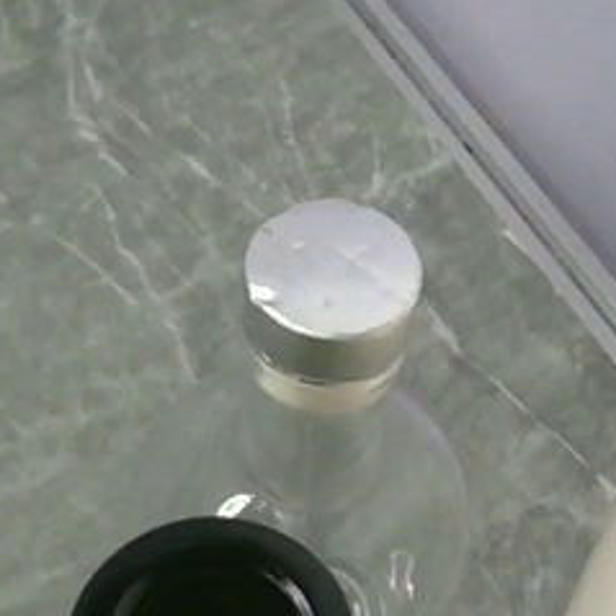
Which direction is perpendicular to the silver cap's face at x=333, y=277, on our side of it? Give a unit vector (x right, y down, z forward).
x=0.09, y=-0.55, z=-0.83
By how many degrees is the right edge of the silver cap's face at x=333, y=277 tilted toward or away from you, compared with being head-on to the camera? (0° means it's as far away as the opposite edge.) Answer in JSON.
{"direction": "away", "degrees": 8}
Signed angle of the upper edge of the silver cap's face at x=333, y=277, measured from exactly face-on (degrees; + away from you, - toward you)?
35
